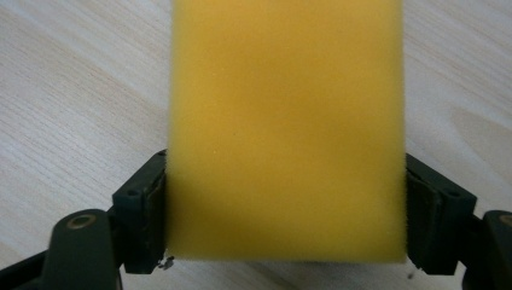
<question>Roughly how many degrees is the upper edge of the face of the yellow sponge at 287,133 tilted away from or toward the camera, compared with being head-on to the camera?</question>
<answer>away by 5°</answer>
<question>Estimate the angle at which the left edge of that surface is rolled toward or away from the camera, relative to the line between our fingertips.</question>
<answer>away by 1°</answer>
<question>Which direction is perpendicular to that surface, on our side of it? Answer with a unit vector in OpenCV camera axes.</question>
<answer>x=0.00, y=-0.04, z=-1.00</answer>
